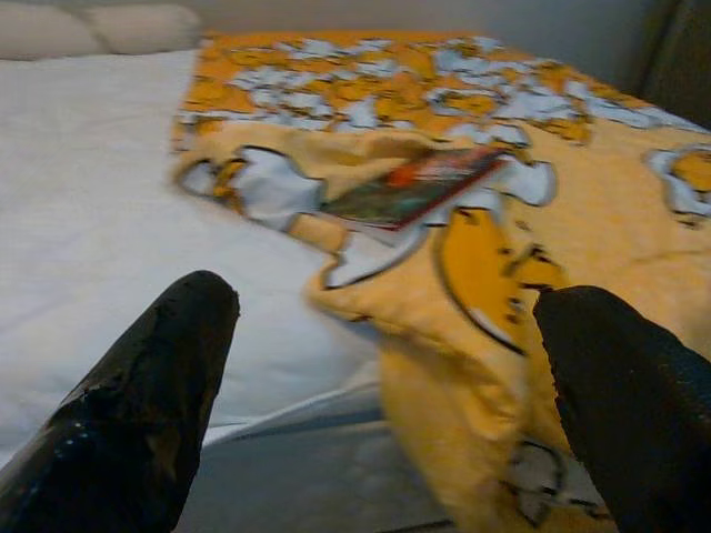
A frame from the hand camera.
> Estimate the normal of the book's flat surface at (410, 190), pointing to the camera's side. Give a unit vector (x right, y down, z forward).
(-0.28, -0.85, -0.45)
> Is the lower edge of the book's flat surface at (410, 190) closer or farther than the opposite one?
closer
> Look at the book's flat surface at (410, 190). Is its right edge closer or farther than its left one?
closer
